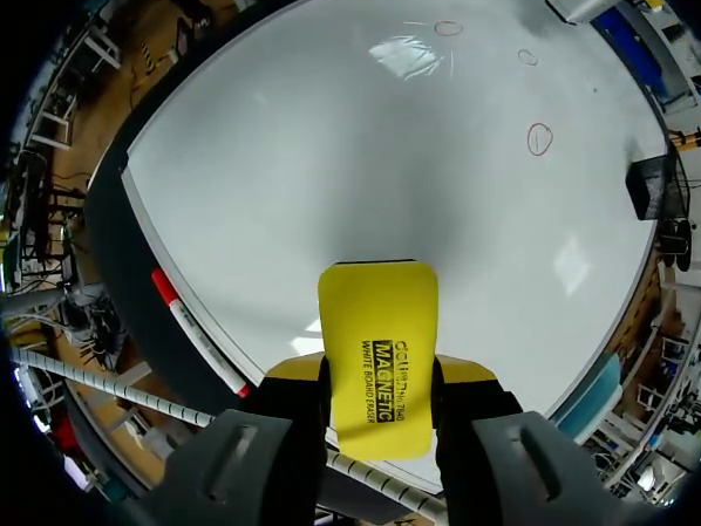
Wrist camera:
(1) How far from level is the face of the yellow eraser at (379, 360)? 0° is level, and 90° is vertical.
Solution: 6°
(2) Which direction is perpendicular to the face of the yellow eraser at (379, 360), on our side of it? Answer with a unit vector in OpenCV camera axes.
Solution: [-0.14, 0.03, -0.99]
